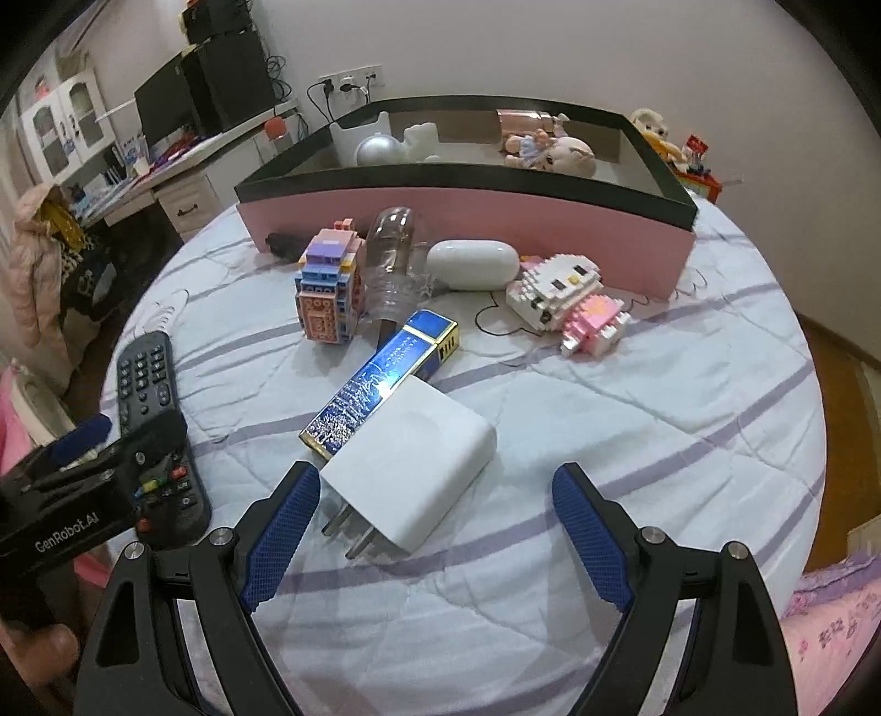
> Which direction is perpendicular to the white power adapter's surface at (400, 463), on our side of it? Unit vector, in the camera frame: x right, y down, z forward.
x=-0.12, y=-0.59, z=-0.80
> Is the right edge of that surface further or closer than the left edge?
Closer
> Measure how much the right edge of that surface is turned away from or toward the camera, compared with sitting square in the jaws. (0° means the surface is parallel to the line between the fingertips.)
Toward by 8°
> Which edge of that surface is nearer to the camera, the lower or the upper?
Lower
